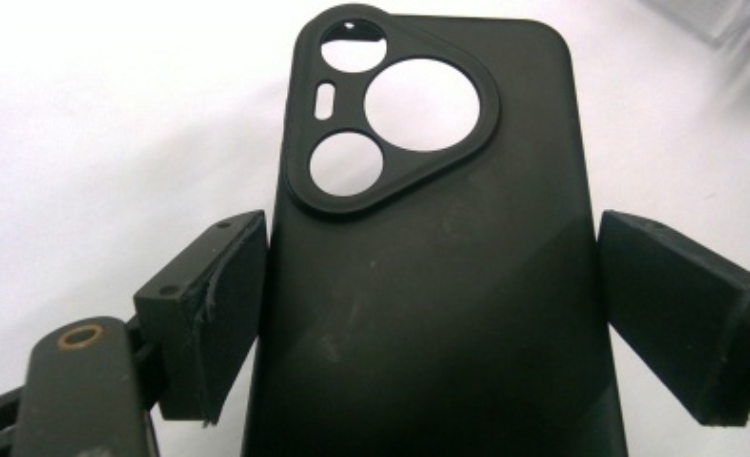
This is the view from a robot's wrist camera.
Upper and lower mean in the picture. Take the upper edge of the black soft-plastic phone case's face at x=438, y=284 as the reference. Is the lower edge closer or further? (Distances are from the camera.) Closer
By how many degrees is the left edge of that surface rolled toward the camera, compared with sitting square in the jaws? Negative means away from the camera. 1
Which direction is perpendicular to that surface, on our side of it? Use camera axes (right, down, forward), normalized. [-0.01, -0.28, -0.96]
